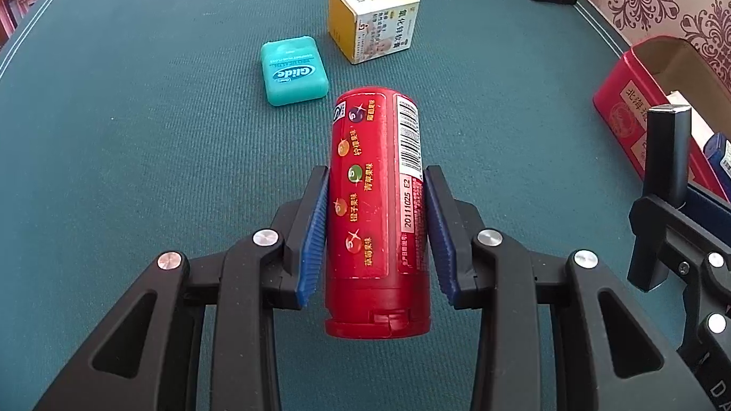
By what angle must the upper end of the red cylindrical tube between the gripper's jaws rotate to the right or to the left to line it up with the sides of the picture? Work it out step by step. Ends: upper (371, 87); lower (380, 338)
Result: Turn it right by 2 deg.
